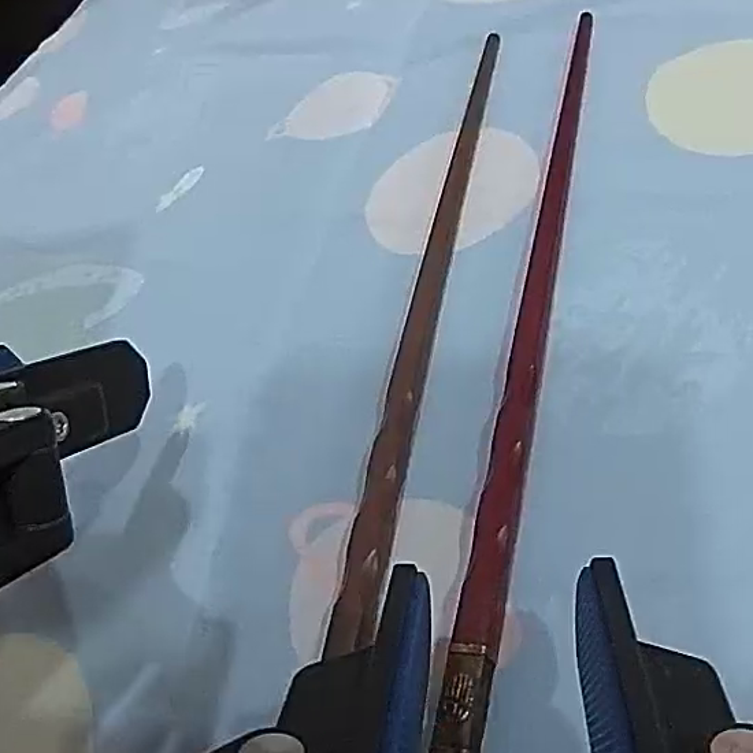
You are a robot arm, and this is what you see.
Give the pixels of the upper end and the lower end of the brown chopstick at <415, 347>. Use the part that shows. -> <494, 34> and <345, 663>
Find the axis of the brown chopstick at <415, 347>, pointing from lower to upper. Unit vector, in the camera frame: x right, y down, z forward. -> [0.21, -0.80, 0.56]
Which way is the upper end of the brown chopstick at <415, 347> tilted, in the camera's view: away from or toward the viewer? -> away from the viewer
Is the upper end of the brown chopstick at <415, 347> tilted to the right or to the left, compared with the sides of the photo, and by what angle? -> to the right by 13 deg
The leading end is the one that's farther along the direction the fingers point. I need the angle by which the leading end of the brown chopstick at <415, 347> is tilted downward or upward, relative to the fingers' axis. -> upward by 40 deg
